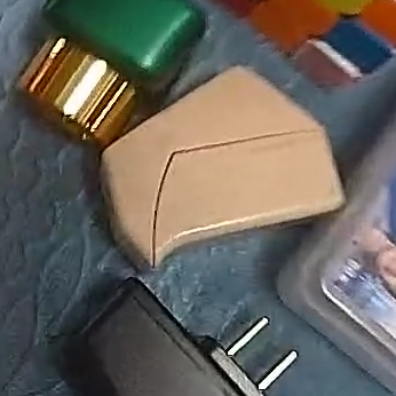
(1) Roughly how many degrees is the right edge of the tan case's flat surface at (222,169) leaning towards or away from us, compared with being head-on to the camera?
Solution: away by 13 degrees
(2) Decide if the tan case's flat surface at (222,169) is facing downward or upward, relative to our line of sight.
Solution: up
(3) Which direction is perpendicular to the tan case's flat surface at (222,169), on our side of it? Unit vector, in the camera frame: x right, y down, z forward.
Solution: x=0.18, y=-0.19, z=-0.97
